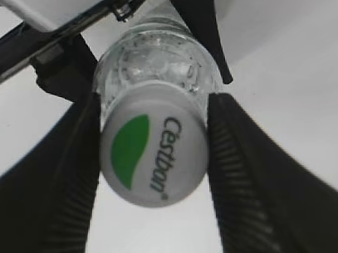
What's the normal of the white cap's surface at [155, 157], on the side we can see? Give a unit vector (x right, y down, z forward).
[0.08, 0.35, -0.93]
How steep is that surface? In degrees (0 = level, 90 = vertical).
9°
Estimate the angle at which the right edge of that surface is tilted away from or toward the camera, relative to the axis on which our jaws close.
2° away from the camera
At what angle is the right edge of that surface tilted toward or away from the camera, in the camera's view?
3° away from the camera
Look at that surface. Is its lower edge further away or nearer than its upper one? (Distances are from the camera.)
further away
